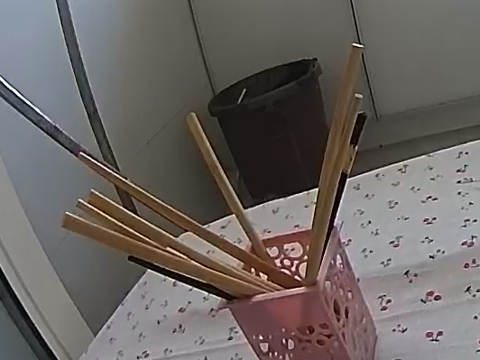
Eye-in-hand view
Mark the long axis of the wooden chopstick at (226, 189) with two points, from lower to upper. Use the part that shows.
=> (269, 263) and (188, 113)
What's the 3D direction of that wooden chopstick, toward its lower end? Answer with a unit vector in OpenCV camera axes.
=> x=0.49, y=0.81, z=-0.31
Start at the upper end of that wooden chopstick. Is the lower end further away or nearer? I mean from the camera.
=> nearer
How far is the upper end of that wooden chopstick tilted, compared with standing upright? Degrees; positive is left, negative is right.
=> 7
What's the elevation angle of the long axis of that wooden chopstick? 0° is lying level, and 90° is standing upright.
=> 52°
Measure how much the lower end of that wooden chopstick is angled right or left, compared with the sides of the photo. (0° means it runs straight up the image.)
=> 28° right
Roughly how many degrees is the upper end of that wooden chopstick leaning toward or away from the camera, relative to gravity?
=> 38° away
